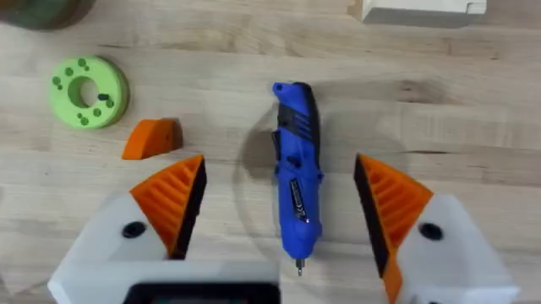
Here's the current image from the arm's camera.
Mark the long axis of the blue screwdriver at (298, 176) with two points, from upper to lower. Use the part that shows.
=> (297, 82) and (300, 275)
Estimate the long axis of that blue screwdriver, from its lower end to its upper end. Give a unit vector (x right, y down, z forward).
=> [-0.02, -1.00, -0.04]
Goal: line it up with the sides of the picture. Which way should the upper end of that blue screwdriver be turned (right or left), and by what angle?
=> turn it right by 1°
